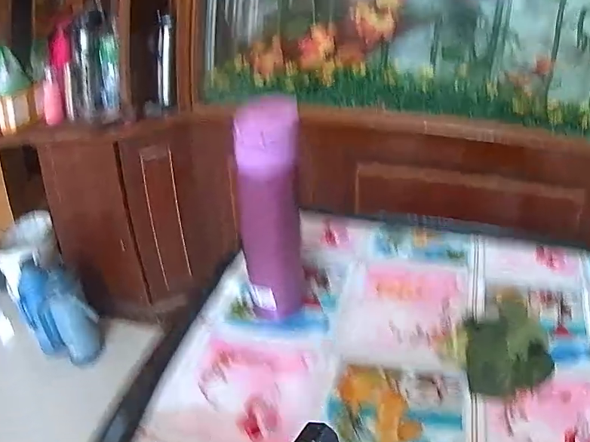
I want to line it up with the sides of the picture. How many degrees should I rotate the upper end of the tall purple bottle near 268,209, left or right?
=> Turn it right by 7°
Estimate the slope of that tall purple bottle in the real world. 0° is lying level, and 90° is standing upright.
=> 87°
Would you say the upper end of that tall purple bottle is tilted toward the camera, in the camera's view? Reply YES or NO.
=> YES
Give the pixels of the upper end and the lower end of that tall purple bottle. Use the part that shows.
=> 259,98 and 286,319
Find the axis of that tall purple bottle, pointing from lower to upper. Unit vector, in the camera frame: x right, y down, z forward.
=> [-0.11, -0.87, -0.48]
